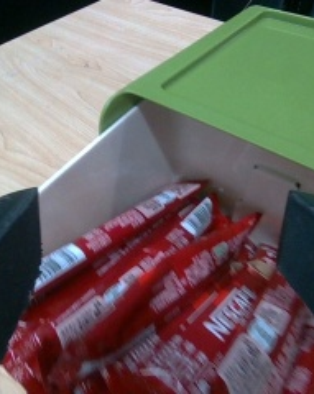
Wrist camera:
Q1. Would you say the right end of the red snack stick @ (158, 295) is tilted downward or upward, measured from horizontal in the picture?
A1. Up.

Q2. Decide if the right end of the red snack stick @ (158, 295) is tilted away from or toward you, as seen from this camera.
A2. Away.

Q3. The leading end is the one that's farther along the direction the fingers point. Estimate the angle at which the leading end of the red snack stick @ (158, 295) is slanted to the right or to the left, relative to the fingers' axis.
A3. 41 deg right.

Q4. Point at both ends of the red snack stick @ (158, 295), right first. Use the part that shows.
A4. (259, 214) and (50, 380)

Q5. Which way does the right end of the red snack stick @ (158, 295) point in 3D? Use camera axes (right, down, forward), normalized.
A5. x=0.59, y=-0.27, z=0.76

